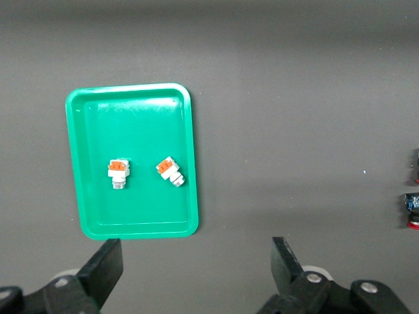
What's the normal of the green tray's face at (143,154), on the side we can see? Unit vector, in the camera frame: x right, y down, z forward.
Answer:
(-0.05, 0.13, -0.99)
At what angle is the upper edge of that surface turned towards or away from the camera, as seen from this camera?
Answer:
7 degrees towards.
